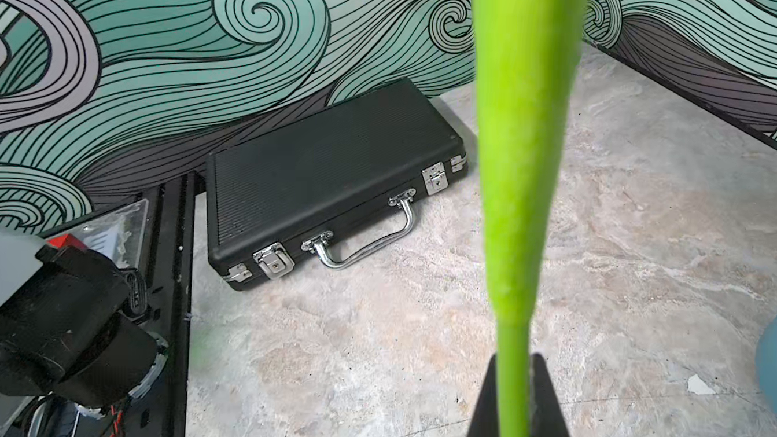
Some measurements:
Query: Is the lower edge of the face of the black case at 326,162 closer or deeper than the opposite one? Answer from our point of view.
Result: Closer.
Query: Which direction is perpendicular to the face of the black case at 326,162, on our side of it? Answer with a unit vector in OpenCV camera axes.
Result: [-0.28, -0.65, -0.71]
